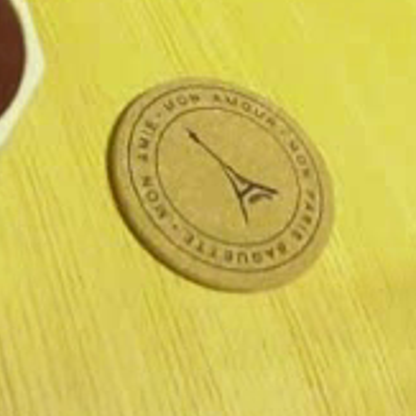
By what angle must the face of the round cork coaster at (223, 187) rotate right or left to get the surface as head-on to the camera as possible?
turn it left by 31°

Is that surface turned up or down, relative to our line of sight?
up

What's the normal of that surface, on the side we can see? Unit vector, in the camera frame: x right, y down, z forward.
x=0.46, y=-0.39, z=-0.80

